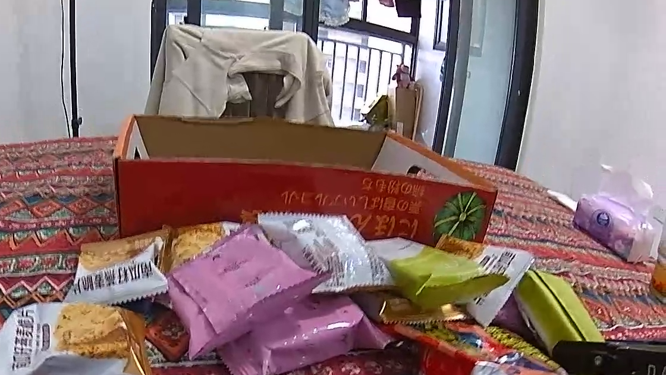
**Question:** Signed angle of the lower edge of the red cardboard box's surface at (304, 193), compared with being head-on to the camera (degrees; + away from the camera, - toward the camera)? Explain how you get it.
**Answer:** Normal (right, down, forward): x=0.35, y=0.35, z=-0.87
Result: 22

